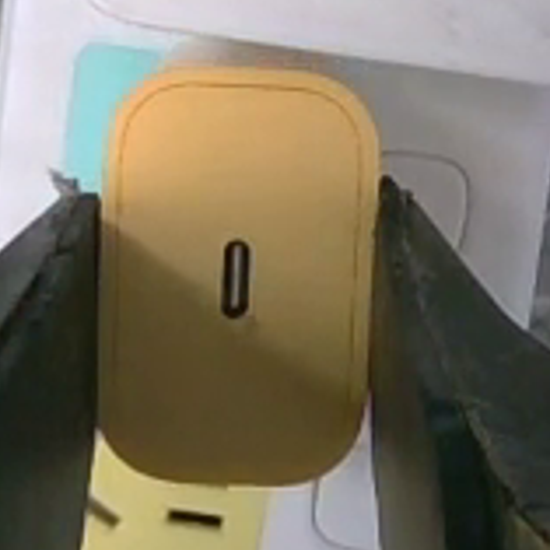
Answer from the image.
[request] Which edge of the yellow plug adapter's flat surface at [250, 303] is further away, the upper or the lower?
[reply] lower
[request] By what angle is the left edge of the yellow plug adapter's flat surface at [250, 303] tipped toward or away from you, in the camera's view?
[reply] away by 2°
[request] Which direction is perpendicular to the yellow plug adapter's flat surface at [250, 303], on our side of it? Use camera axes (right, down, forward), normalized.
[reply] [-0.01, 0.26, -0.97]
